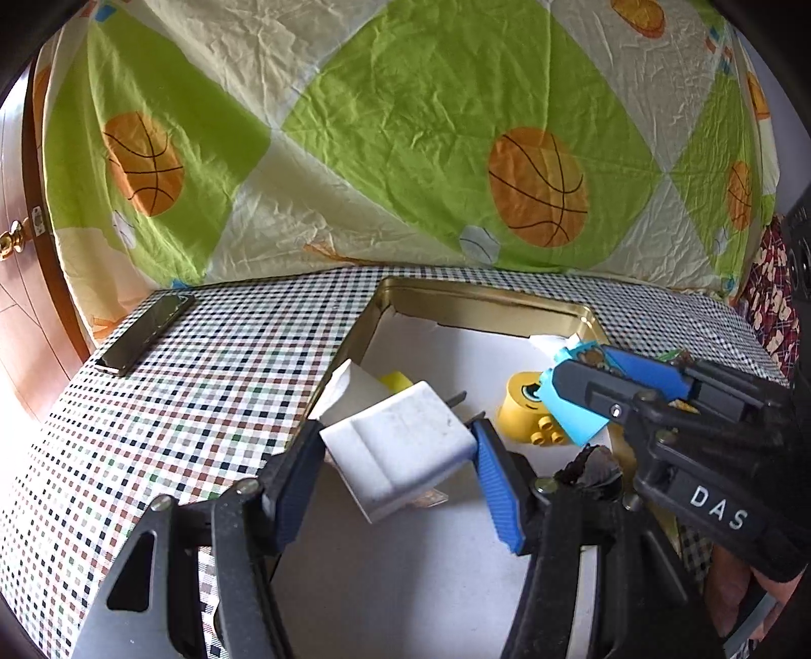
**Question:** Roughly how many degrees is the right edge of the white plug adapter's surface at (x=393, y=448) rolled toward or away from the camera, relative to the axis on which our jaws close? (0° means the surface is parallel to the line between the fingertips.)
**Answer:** 1° away from the camera

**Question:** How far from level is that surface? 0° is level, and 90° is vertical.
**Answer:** 9°

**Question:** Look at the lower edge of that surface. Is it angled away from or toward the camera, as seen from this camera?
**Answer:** Toward the camera

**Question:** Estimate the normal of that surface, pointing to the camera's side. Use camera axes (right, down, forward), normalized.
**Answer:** (0.05, -0.74, -0.68)

